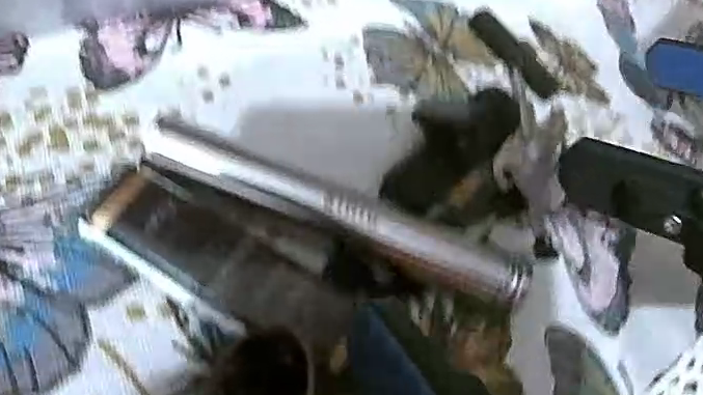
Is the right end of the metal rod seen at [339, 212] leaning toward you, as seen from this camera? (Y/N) N
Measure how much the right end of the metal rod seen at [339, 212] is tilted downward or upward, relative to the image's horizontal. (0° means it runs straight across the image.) 23 degrees downward
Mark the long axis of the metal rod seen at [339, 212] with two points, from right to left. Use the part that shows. [527, 291] and [147, 133]
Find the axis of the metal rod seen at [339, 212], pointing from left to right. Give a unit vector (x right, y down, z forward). x=0.92, y=0.38, z=0.14
